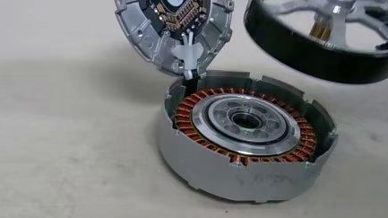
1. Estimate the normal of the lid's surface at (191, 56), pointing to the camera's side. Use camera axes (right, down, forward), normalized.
x=0.66, y=-0.22, z=-0.72
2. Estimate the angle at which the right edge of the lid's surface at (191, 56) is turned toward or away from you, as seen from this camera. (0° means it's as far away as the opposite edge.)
away by 44°
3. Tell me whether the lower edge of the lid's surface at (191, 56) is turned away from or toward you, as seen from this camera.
toward
